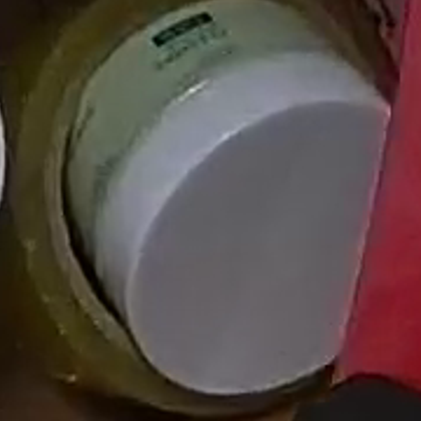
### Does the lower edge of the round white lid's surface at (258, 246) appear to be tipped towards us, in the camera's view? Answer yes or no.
No.

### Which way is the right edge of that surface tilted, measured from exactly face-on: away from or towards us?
Away.

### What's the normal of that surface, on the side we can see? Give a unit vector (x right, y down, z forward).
[0.42, 0.50, -0.76]

